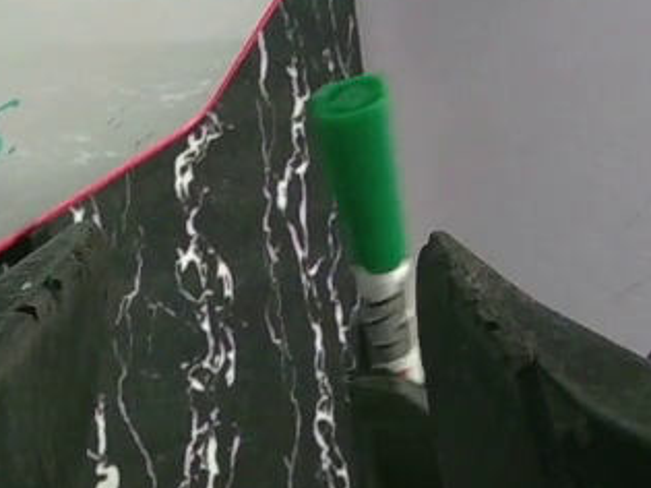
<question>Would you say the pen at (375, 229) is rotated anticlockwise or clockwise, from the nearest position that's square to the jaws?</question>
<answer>anticlockwise</answer>
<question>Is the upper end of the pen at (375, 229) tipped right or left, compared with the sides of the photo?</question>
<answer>left</answer>
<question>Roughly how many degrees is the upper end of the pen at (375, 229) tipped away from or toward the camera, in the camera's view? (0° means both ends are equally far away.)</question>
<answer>toward by 48°</answer>
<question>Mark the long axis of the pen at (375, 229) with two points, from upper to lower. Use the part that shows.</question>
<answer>(349, 77) and (402, 386)</answer>
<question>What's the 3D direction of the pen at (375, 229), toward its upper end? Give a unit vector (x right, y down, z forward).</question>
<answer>x=-0.15, y=-0.67, z=-0.73</answer>
